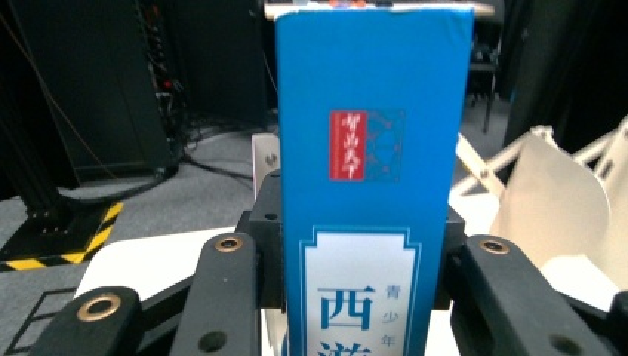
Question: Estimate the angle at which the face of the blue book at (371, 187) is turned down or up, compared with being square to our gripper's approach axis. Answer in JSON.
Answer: {"direction": "down", "degrees": 1}

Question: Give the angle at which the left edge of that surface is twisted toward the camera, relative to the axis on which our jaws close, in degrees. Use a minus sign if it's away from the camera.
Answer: -3

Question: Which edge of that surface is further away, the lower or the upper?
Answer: the lower edge

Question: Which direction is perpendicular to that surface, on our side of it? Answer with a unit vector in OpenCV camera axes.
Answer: (-0.04, 0.32, -0.95)

